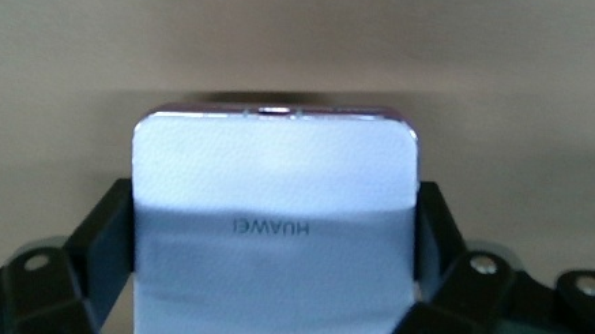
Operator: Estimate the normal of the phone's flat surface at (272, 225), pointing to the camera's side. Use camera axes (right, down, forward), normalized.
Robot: (-0.04, 0.30, -0.95)
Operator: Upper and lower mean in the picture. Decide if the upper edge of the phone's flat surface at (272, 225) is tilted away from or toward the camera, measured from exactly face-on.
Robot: toward the camera
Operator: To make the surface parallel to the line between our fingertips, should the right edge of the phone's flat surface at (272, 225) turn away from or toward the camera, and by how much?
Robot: turn it away from the camera by 1°
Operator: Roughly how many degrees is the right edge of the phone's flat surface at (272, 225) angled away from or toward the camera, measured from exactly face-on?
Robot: toward the camera by 5°
